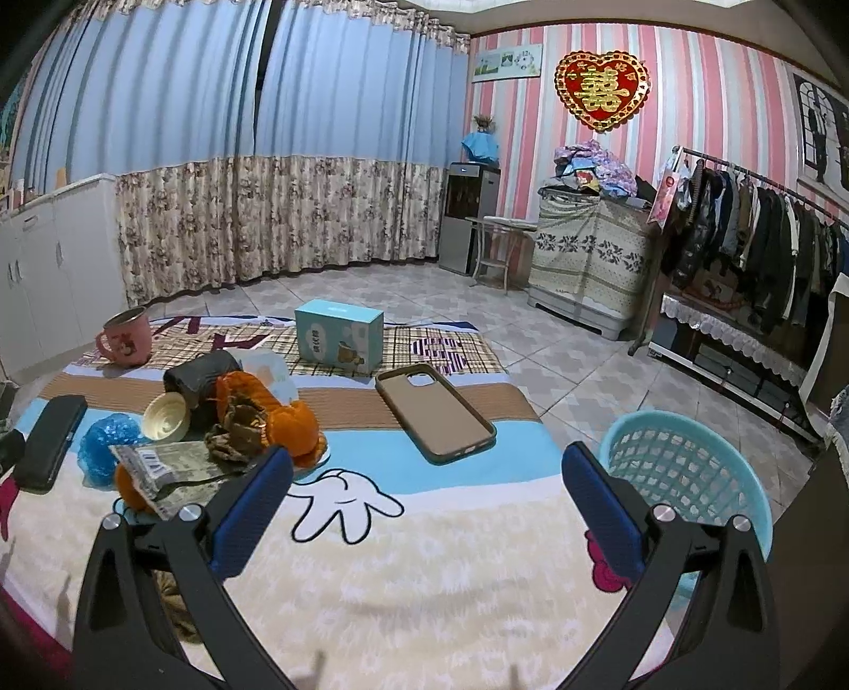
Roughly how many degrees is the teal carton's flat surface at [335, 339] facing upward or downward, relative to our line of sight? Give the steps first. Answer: Normal (right, down, forward): x=-0.26, y=0.36, z=-0.89
Result: 24° down
